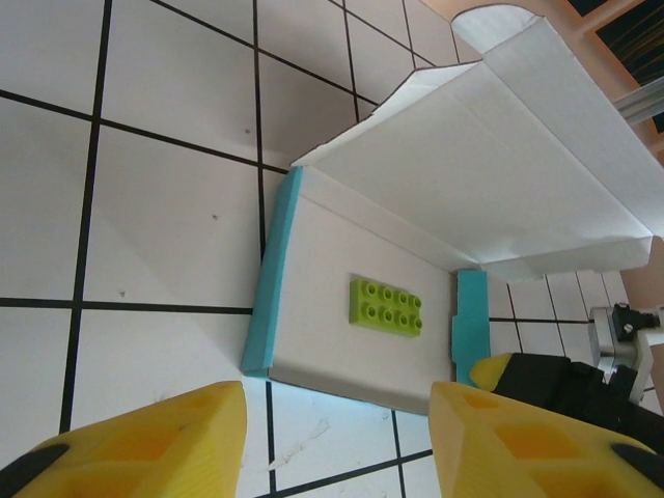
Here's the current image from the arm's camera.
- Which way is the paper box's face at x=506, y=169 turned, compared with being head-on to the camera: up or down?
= down
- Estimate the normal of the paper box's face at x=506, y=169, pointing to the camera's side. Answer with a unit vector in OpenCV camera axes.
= (-0.22, 0.92, -0.32)
